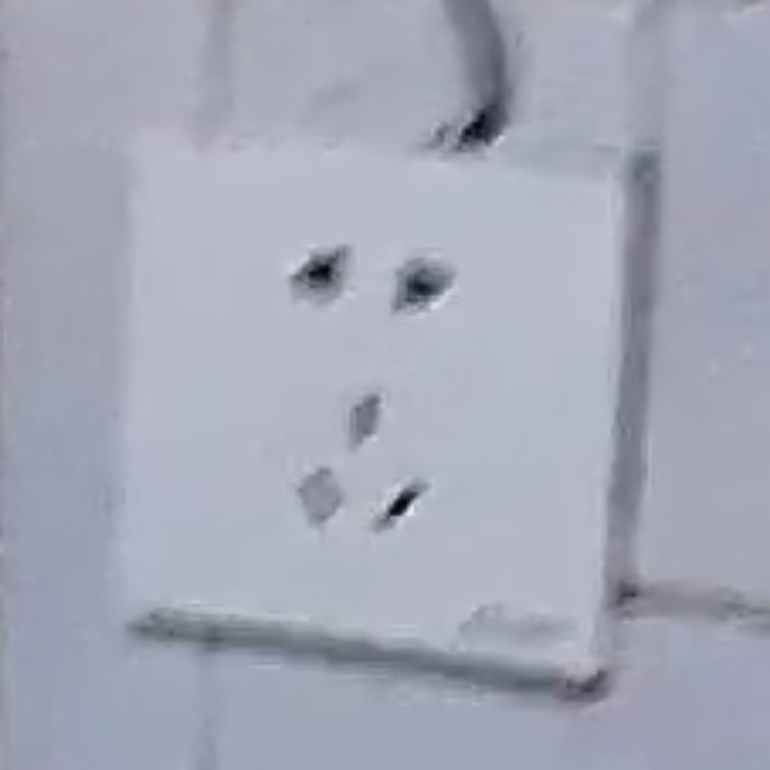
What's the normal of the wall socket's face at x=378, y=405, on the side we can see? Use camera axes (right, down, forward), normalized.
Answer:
(-0.25, -0.02, -0.97)
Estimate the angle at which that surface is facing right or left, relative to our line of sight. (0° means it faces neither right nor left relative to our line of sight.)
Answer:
Left by 15 deg
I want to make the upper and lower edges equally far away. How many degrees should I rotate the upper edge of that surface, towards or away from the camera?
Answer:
Turn it towards the camera by 1 deg
